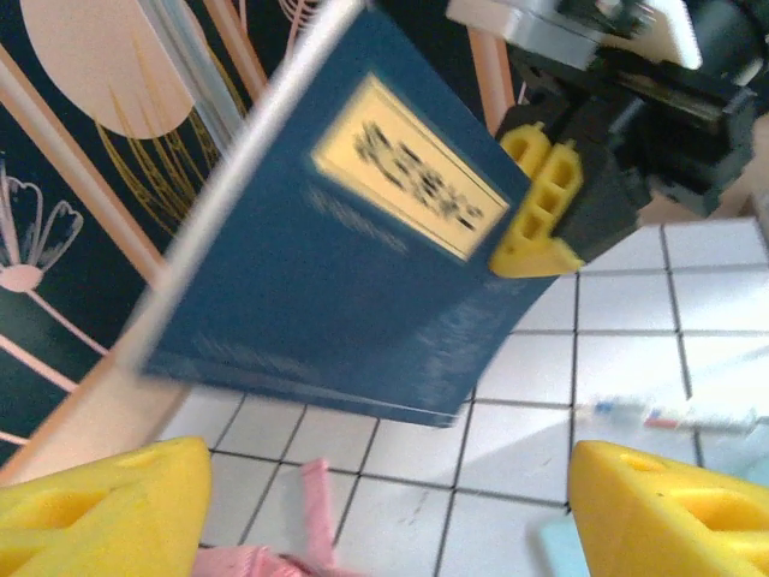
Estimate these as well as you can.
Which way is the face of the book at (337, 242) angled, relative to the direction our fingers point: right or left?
Right
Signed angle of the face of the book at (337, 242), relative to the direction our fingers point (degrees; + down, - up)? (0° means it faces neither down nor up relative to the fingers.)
10
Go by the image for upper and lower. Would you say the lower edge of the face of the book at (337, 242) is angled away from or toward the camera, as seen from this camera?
Away from the camera
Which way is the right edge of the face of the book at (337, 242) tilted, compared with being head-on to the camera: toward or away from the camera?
Away from the camera
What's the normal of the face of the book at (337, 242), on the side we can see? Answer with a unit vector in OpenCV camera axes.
[0.55, 0.50, -0.67]
